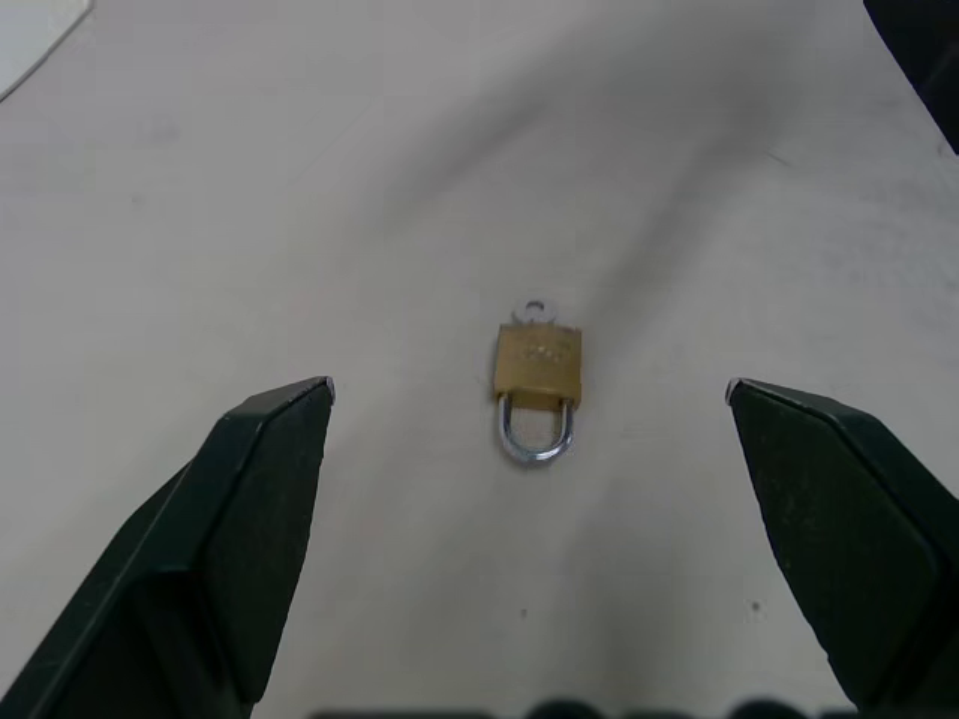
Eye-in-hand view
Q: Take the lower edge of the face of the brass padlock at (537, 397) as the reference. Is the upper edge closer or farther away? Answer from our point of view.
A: farther away
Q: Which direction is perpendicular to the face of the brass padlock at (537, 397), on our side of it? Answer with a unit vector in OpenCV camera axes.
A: x=-0.01, y=-0.49, z=-0.87
